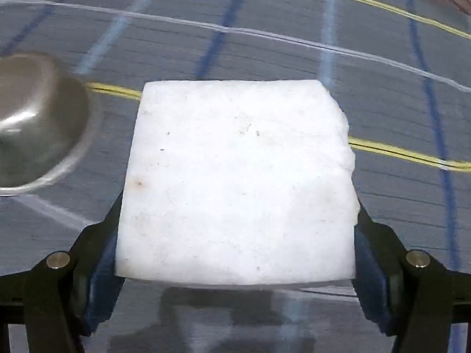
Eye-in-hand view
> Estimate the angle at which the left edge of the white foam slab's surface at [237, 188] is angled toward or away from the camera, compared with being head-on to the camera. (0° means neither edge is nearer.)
Away by 1°.
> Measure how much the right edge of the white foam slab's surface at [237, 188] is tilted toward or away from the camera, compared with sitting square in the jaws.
Toward by 1°.
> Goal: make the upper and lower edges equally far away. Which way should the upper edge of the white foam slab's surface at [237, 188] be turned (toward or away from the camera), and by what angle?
Turn it toward the camera by 19°.
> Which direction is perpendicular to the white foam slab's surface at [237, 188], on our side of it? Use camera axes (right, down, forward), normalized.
(-0.02, -0.36, -0.93)
